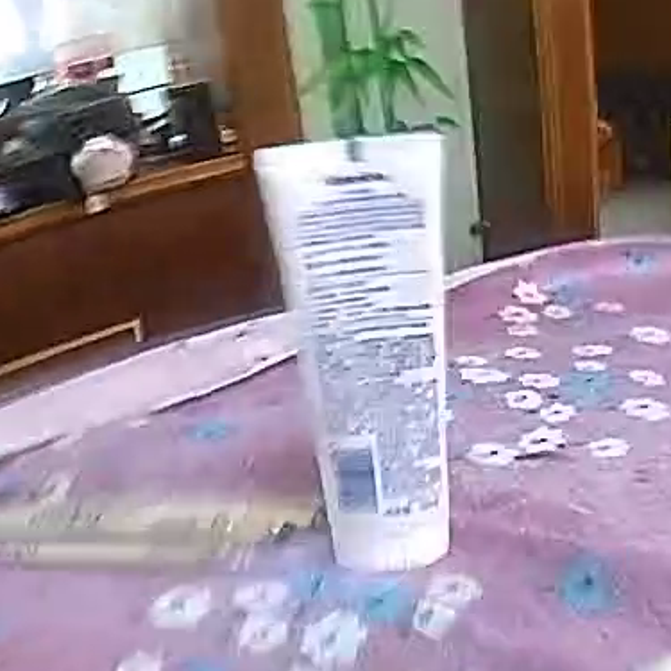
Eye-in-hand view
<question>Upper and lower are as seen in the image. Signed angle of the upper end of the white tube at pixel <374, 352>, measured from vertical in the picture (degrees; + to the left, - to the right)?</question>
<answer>6</answer>
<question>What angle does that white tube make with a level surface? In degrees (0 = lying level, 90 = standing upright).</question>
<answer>84 deg</answer>
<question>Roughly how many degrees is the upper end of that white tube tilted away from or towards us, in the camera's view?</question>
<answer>13 deg towards</answer>
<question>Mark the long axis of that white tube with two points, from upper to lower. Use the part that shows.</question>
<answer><350, 138> and <397, 570></answer>
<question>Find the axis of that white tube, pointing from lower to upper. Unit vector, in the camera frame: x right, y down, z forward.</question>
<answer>[-0.12, -0.97, -0.20]</answer>
